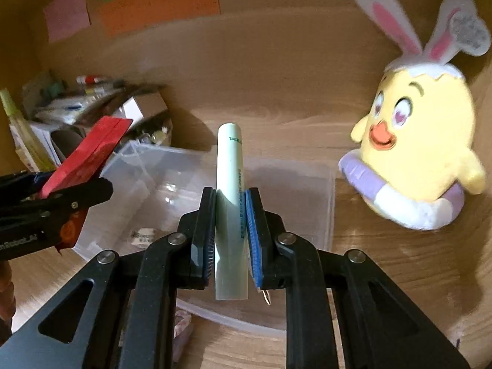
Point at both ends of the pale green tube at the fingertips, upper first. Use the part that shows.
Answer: 230,123 and 232,300
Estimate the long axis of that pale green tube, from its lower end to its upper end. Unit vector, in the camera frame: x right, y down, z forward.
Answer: x=-0.04, y=-0.93, z=0.37
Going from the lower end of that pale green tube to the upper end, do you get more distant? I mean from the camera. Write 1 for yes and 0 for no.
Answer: 1
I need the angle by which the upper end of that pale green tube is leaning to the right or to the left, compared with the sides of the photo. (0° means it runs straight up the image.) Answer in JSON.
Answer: {"direction": "left", "degrees": 1}
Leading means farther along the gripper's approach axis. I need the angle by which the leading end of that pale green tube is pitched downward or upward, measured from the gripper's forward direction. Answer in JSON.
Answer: {"direction": "up", "degrees": 42}
